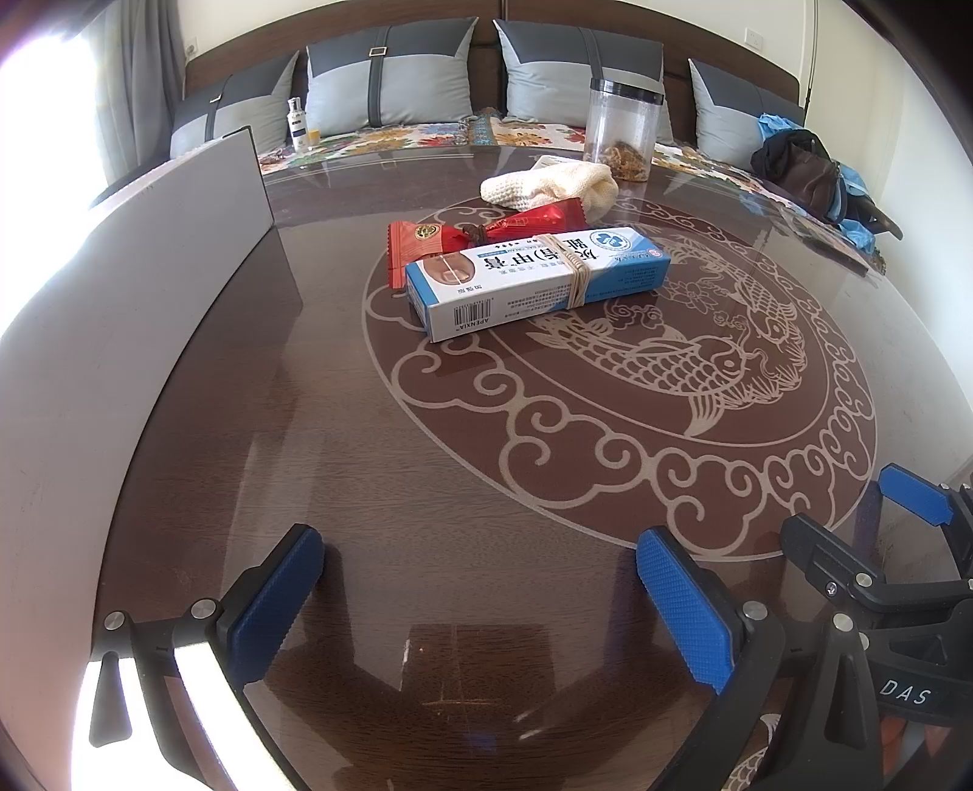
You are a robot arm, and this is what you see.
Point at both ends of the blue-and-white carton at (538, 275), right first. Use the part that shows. (668, 253) and (410, 309)
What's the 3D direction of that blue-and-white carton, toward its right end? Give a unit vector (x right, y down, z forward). x=0.91, y=-0.32, z=0.26
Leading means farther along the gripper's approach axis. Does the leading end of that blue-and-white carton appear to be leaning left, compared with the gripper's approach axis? no
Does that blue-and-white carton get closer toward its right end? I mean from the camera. no
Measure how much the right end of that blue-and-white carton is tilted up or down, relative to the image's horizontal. 12° up
